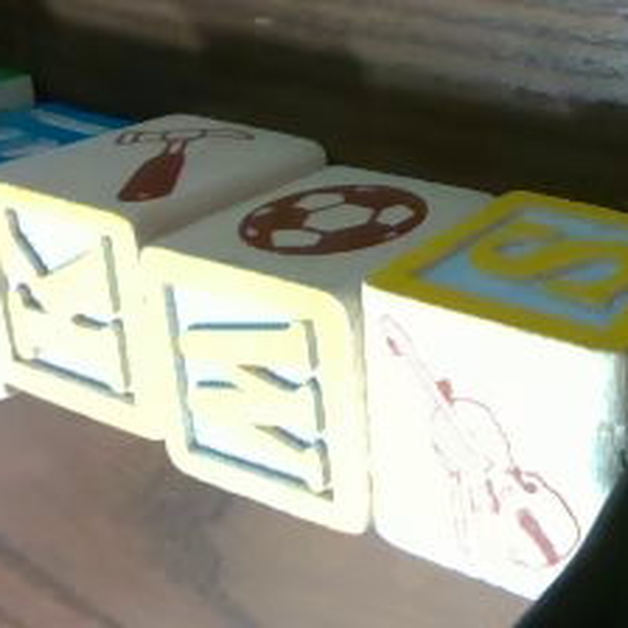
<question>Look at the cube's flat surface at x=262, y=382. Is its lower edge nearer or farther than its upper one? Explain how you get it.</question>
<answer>Normal (right, down, forward): (-0.68, 0.38, -0.63)
Result: farther</answer>
